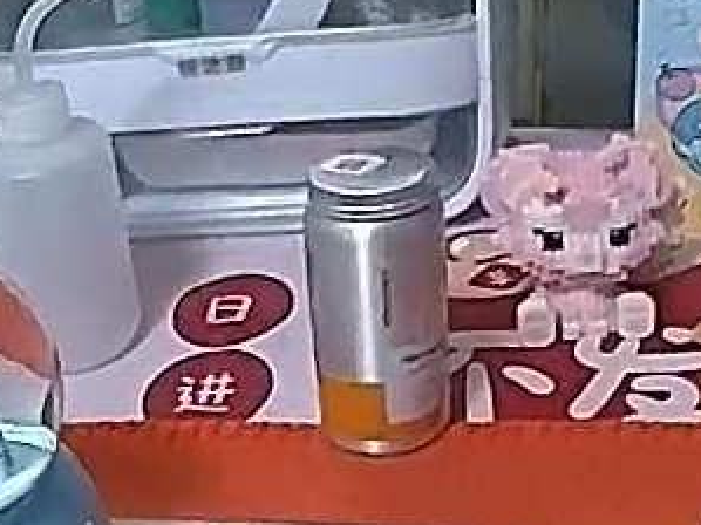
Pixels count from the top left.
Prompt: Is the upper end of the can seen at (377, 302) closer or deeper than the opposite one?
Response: Closer

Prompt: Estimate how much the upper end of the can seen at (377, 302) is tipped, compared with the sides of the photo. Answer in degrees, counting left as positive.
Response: 3

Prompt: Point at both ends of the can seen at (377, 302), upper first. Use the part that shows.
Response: (370, 150) and (386, 456)

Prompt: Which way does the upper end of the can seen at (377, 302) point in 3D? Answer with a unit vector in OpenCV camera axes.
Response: x=-0.06, y=-0.92, z=-0.39

